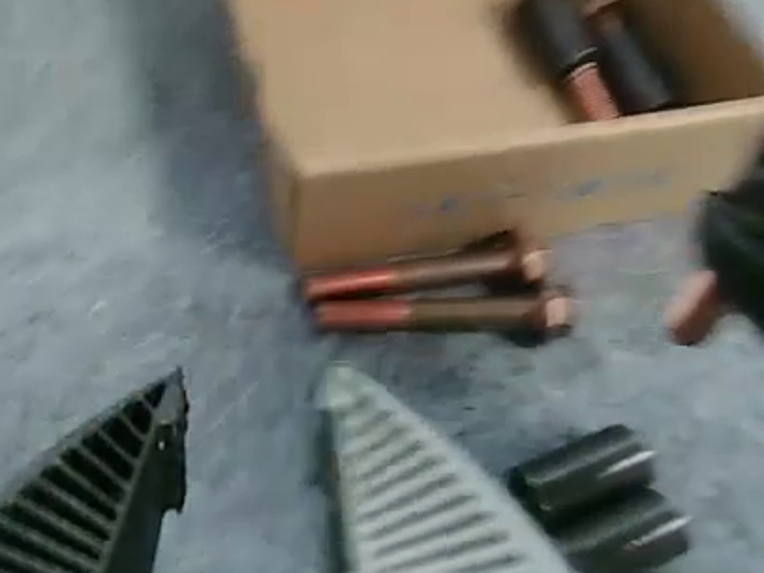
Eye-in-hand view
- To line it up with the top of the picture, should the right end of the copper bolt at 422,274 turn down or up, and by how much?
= turn it down by 8°
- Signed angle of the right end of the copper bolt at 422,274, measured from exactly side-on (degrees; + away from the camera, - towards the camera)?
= 13
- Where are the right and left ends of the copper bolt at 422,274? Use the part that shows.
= 548,257 and 303,290
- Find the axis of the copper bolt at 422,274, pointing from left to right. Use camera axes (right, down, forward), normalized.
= (0.98, -0.14, 0.17)
